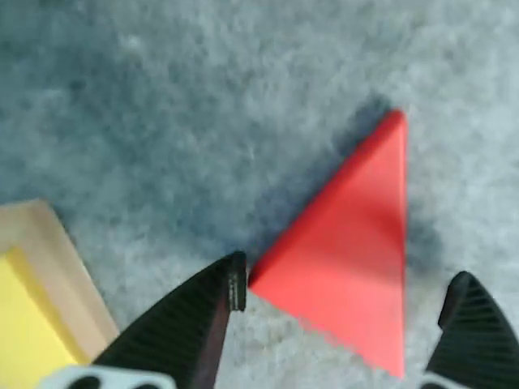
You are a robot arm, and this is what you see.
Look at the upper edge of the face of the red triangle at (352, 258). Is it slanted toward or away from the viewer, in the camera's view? Toward.
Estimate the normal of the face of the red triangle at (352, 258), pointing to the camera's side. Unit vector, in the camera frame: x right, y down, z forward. [-0.09, 0.44, -0.89]
